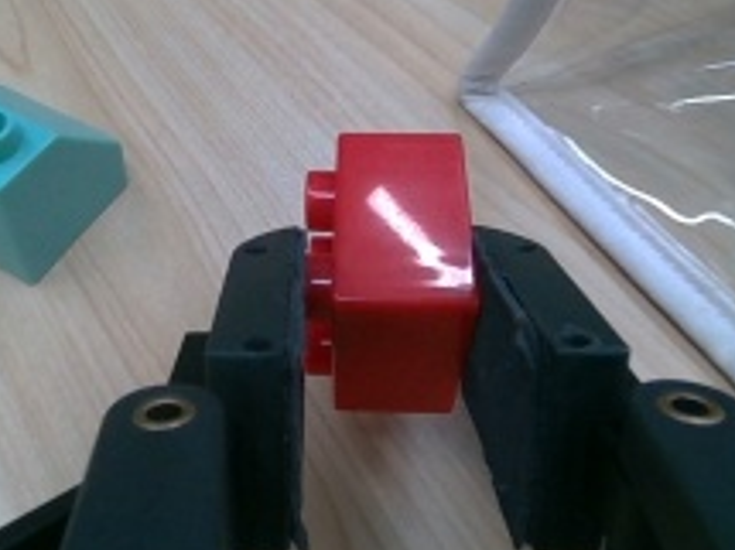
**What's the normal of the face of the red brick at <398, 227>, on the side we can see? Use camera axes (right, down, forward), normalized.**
x=0.08, y=-0.45, z=-0.89

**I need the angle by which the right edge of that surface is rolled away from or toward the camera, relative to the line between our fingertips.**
1° away

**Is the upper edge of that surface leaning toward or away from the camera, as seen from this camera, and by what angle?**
31° away

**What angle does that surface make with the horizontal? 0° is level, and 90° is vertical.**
8°

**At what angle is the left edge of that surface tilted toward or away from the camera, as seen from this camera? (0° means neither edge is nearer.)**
7° toward

